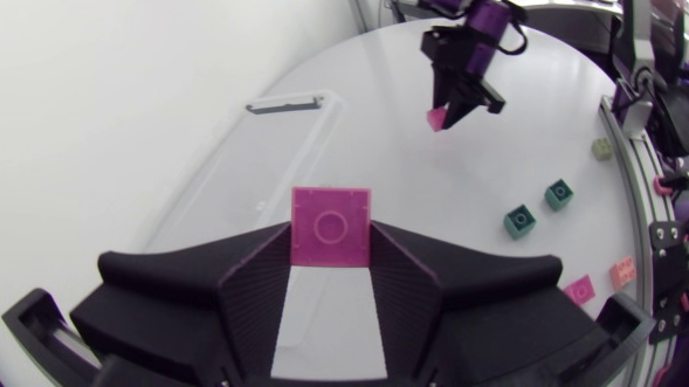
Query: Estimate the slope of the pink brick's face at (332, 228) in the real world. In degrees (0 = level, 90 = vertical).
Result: 42 degrees.
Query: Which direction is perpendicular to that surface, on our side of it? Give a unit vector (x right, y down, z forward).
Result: (0.04, 0.00, -1.00)
